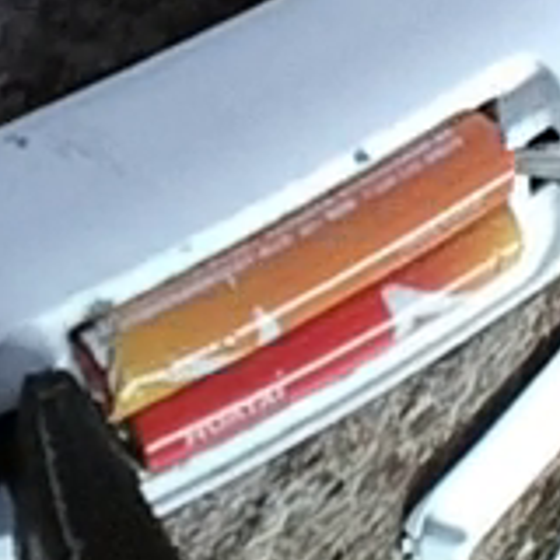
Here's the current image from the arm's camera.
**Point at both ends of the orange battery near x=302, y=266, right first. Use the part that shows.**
x=506, y=140 and x=91, y=378

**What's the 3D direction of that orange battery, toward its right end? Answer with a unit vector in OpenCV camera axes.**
(0.84, -0.47, 0.29)

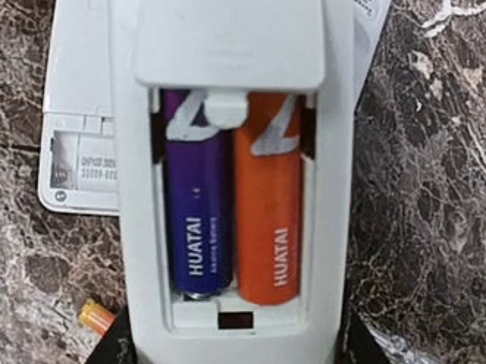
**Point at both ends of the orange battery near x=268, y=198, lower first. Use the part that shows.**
x=268, y=304 and x=266, y=93

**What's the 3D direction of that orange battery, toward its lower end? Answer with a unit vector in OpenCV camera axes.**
(0.02, 0.96, 0.26)

